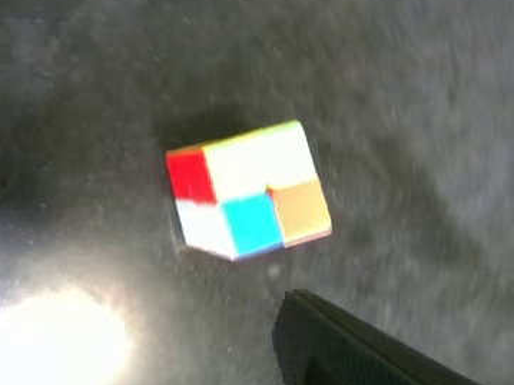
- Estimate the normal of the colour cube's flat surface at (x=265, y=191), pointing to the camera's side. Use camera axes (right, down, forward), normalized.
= (0.50, -0.04, -0.86)
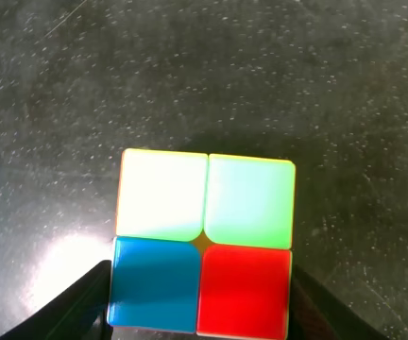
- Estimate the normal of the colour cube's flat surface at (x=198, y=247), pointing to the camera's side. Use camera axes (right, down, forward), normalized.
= (-0.01, -0.13, -0.99)
